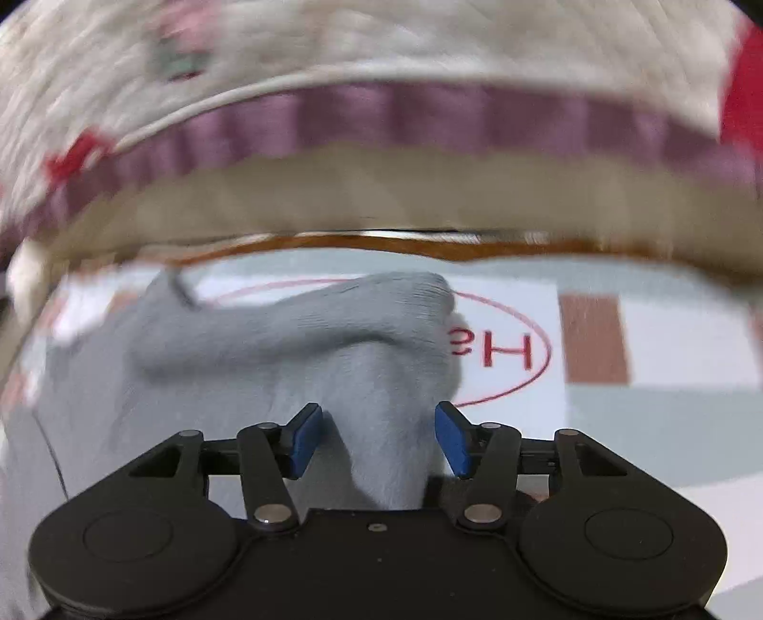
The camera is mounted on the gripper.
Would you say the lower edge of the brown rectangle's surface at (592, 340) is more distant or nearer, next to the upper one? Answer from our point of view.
nearer
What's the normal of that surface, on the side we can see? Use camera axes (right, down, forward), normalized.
(-0.19, -0.59, -0.78)
